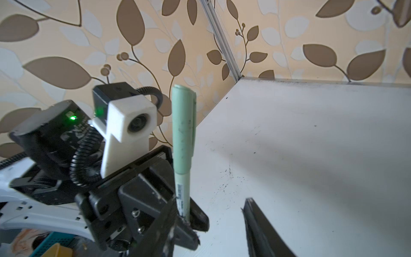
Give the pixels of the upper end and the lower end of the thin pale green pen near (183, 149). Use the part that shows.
(184, 85) and (182, 223)
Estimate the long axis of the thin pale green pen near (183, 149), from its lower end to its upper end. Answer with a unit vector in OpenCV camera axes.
(0.08, -0.89, -0.45)
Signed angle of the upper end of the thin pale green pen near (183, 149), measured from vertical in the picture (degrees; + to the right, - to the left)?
1
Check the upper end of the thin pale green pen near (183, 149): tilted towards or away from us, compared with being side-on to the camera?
Towards
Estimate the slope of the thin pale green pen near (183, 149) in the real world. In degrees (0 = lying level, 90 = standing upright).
52°
